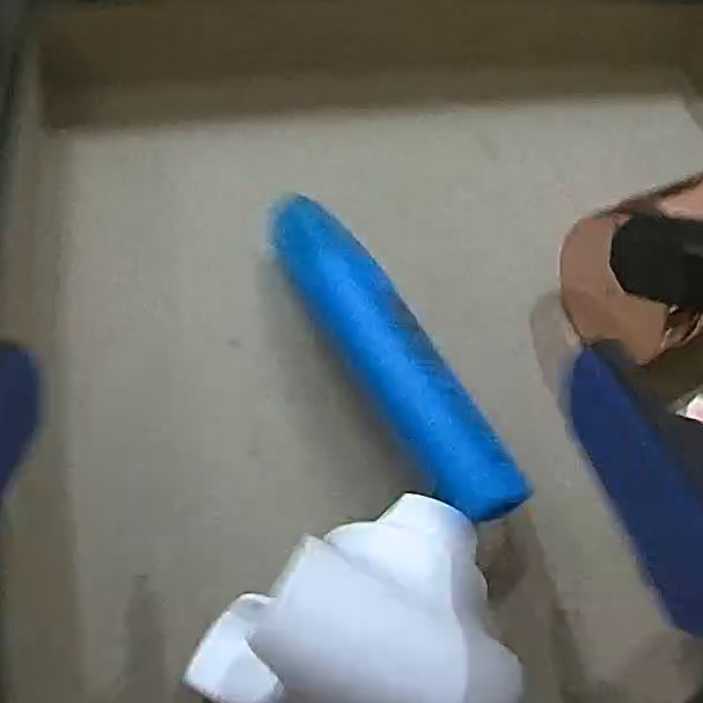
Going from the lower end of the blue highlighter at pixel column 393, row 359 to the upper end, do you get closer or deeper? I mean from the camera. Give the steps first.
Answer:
Ends: upper column 286, row 198; lower column 501, row 518
Axis, lower to upper (right, down, forward): [-0.48, -0.77, 0.43]
Result: Deeper
